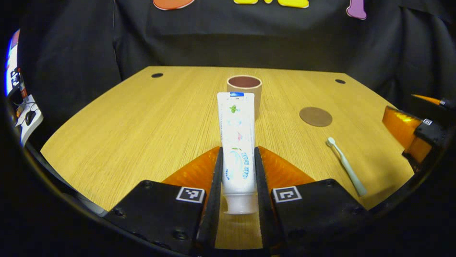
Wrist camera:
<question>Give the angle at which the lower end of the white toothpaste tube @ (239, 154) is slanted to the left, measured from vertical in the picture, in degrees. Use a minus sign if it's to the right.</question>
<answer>-2</answer>
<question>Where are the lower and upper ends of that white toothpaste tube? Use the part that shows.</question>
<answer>(241, 214) and (237, 92)</answer>
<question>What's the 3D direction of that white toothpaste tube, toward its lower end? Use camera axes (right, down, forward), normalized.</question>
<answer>[0.01, 1.00, -0.05]</answer>
